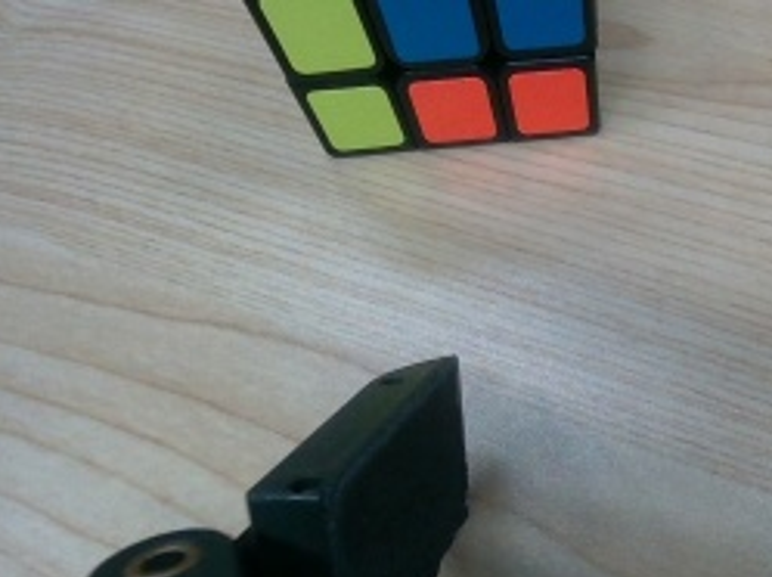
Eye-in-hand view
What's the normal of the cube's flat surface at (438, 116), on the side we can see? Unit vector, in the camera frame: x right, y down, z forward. (-0.10, 0.78, -0.62)
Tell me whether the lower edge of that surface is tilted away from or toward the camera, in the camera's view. away
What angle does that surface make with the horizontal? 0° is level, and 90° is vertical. 86 degrees
